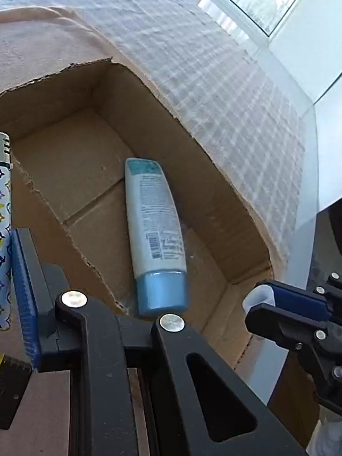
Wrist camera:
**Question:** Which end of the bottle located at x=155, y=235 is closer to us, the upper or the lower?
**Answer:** the lower end

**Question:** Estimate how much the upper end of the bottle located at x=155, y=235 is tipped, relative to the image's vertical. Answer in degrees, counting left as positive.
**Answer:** 8

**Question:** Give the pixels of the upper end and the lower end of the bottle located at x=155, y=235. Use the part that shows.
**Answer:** x=140, y=155 and x=163, y=316

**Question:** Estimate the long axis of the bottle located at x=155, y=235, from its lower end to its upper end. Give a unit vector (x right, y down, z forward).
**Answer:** [-0.19, -0.88, 0.44]

